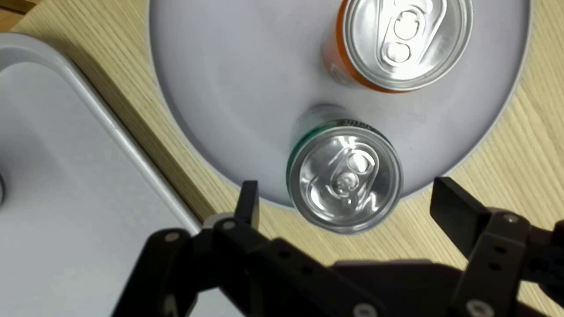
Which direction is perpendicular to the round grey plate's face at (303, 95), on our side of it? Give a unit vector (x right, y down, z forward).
[-0.05, 0.23, -0.97]
